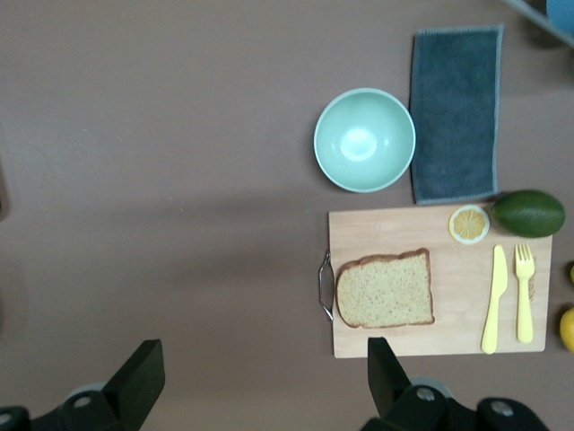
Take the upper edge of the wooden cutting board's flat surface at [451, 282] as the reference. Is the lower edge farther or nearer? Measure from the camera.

farther

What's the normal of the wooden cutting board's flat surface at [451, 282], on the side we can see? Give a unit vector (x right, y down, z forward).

x=-0.05, y=0.16, z=-0.99

